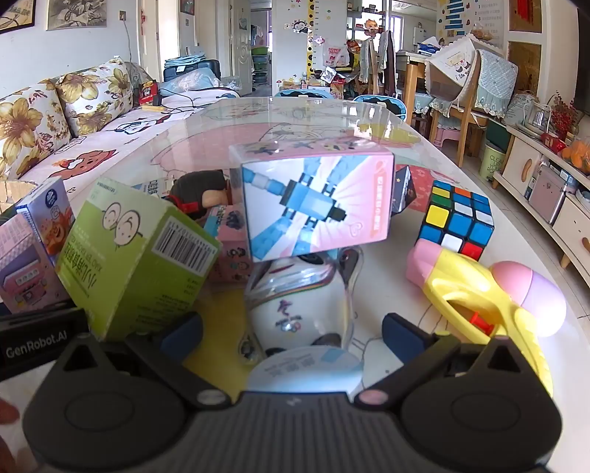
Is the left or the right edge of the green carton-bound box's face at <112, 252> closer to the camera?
The right edge
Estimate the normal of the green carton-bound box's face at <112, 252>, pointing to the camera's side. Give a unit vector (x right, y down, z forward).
[-0.26, -0.39, -0.88]
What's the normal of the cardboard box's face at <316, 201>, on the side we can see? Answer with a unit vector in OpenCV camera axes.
[0.24, 0.35, -0.90]
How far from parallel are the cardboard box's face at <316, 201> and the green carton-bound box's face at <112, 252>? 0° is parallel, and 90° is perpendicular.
53°
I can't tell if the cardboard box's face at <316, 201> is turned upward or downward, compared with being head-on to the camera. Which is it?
Downward
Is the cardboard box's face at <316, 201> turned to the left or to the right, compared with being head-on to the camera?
To the right
